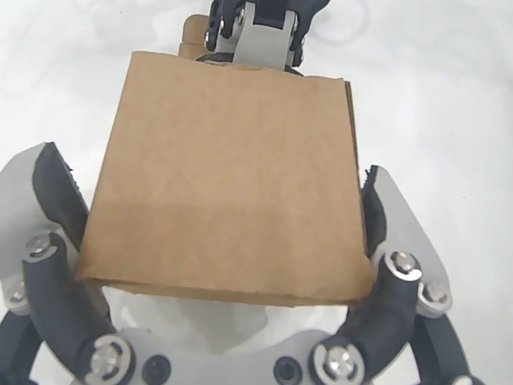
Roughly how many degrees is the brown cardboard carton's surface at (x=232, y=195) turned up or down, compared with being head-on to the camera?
18° up

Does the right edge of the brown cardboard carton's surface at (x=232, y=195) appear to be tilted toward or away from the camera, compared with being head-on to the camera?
Away from the camera

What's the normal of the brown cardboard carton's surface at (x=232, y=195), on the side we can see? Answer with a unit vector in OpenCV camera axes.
x=0.20, y=-0.32, z=-0.92

